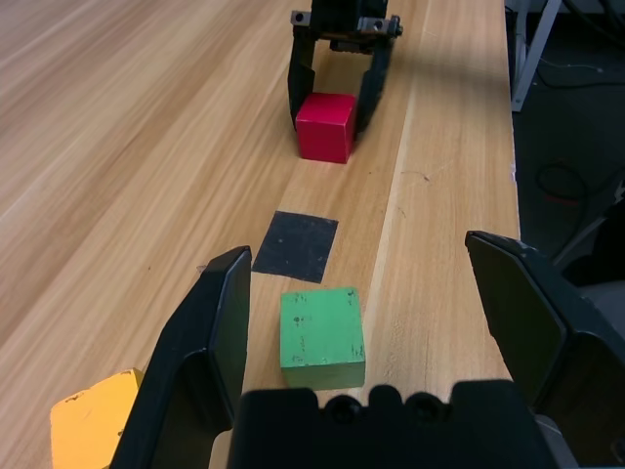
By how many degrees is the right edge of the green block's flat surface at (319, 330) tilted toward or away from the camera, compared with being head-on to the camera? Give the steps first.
Normal (right, down, forward): (-0.08, -0.61, -0.79)
Result: Toward the camera by 4°.
